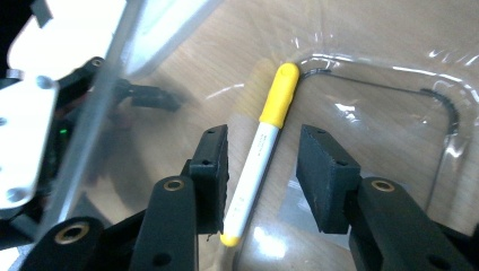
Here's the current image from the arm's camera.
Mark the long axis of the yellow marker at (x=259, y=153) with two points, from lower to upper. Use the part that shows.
(x=225, y=245) and (x=292, y=63)
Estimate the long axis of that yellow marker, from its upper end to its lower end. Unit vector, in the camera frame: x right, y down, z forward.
[-0.35, 0.94, -0.04]
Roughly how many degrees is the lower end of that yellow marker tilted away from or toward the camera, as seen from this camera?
0°
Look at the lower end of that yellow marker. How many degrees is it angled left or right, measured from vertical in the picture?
20° left
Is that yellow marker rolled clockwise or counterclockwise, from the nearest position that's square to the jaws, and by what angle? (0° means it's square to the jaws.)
21° clockwise
